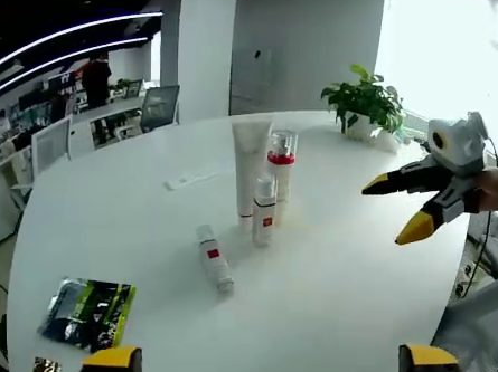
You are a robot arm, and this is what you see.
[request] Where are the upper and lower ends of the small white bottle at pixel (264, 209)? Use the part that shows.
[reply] (266, 174) and (261, 245)
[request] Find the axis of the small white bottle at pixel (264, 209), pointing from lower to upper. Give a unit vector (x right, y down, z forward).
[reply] x=0.03, y=-0.91, z=-0.40
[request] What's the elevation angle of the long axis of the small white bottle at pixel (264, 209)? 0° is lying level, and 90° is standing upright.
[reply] 85 degrees
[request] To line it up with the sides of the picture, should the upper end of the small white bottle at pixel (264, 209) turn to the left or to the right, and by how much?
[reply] turn it left by 4 degrees
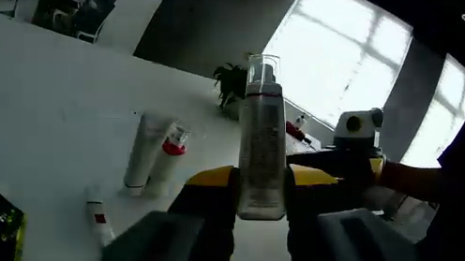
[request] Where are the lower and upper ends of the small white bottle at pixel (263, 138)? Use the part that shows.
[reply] (263, 219) and (262, 55)
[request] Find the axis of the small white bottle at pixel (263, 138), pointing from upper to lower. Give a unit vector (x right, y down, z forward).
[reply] x=-0.06, y=0.95, z=-0.31
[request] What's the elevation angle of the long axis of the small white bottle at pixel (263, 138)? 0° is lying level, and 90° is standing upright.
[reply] 43 degrees
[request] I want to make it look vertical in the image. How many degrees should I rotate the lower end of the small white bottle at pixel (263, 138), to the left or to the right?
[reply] 0 degrees
